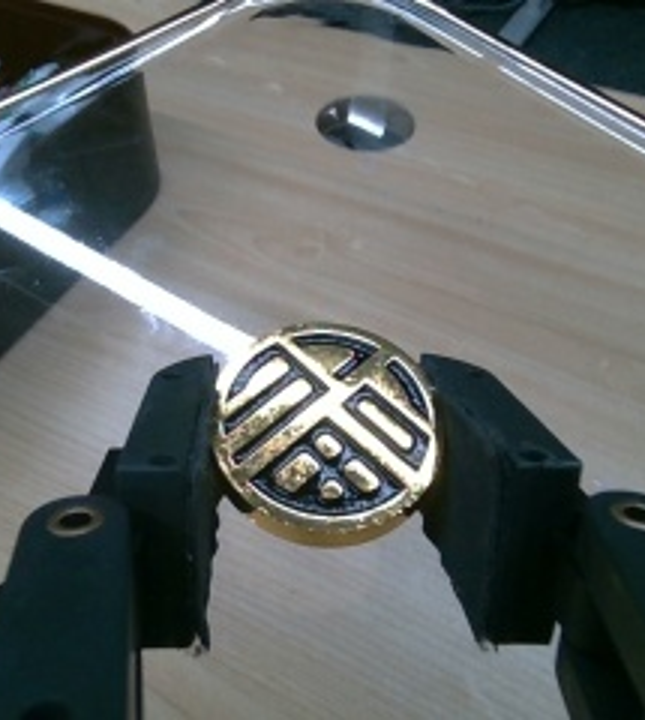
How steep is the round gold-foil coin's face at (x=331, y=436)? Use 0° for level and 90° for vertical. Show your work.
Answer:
Normal (right, down, forward): (0.02, -0.51, -0.86)
Up: (0.05, -0.60, -0.80)
Result: 6°
